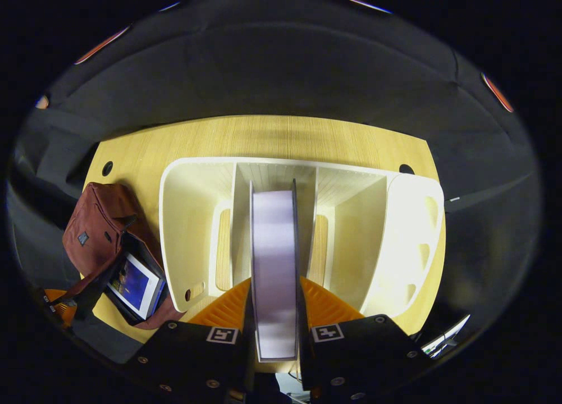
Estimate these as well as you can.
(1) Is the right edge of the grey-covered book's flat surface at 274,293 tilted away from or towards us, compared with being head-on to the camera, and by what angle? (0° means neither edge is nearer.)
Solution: 2° away
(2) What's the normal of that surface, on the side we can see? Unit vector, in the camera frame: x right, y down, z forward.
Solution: x=0.06, y=-0.31, z=-0.95
